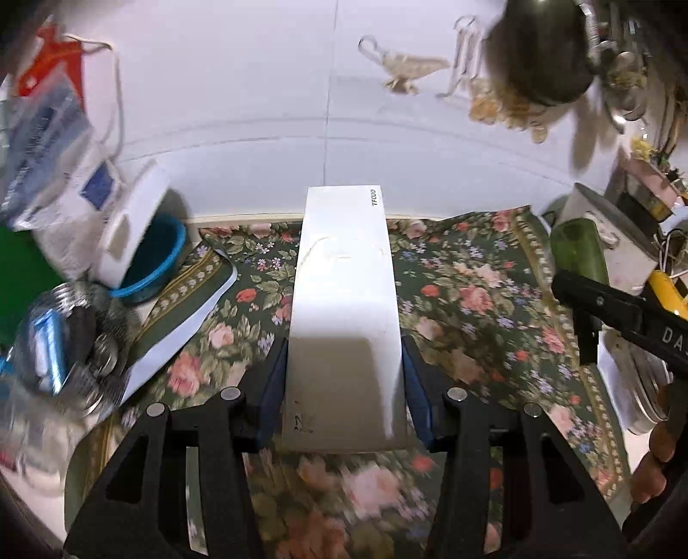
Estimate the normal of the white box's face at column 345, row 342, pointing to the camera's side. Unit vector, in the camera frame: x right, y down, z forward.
(0.01, -0.53, -0.85)
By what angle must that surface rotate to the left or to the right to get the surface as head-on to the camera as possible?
turn it 1 deg to the left
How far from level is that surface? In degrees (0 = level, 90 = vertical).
13 deg
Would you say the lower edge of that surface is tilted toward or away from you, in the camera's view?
toward me
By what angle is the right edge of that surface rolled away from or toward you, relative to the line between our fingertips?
0 deg
